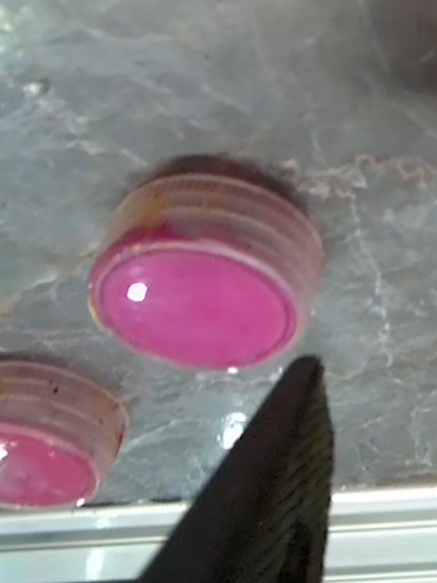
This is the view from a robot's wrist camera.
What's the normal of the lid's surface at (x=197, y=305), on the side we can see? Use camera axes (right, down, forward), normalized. [-0.24, 0.80, -0.55]
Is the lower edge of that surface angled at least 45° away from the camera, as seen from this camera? yes
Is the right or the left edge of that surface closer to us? right
